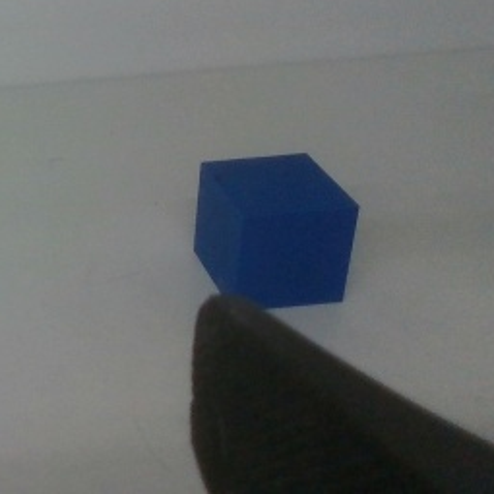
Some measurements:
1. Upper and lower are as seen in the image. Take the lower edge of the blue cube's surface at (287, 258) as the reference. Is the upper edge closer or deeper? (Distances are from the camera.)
closer
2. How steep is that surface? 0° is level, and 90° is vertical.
87 degrees
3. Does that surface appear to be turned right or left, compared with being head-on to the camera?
right
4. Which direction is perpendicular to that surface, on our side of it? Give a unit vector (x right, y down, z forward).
x=0.34, y=0.56, z=-0.75
